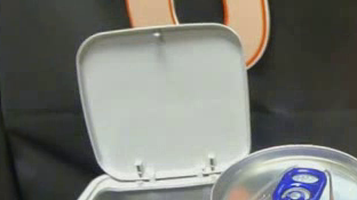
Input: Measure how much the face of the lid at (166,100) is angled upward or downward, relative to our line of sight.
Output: down by 16°
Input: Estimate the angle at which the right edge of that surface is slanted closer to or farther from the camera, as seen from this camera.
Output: closer by 4°
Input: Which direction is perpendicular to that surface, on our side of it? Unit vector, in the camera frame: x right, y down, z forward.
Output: x=-0.03, y=0.27, z=-0.96
